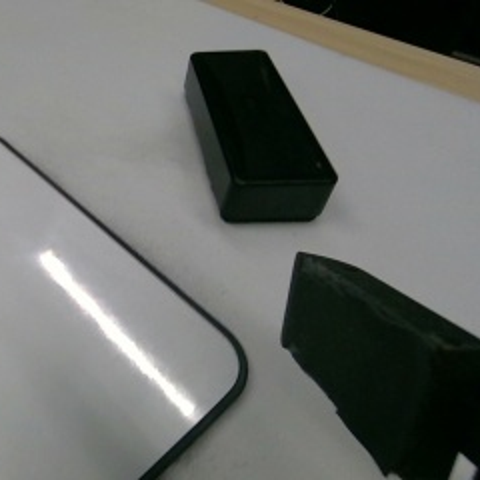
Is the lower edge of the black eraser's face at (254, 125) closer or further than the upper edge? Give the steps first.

Normal (right, down, forward): [0.21, -0.63, -0.75]
Result: closer

